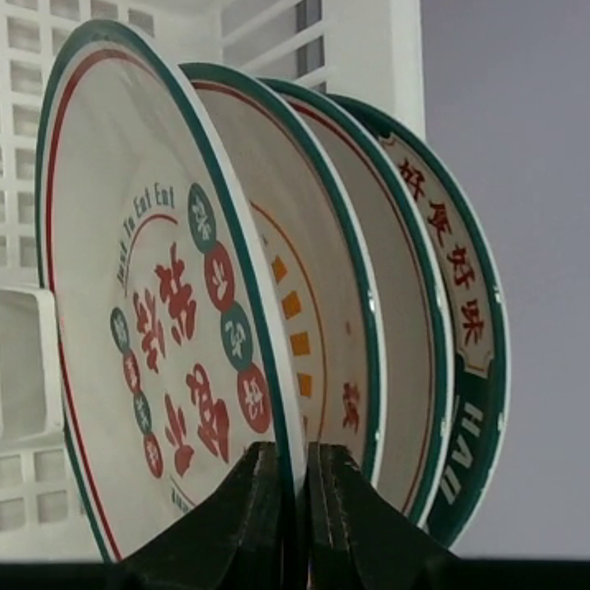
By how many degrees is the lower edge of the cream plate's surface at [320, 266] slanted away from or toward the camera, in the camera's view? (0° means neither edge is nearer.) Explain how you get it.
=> Normal (right, down, forward): (-0.79, 0.07, -0.61)
Result: Away from the camera by 3°.
